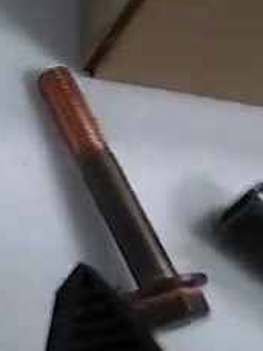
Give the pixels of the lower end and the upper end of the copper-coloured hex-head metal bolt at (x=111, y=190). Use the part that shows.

(x=179, y=324) and (x=49, y=68)

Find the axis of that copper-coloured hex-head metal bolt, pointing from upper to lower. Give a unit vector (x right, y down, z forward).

x=0.40, y=0.86, z=-0.32

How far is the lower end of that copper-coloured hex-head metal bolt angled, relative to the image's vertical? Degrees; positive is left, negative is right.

-27

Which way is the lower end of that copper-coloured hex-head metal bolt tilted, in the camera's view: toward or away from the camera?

Toward the camera

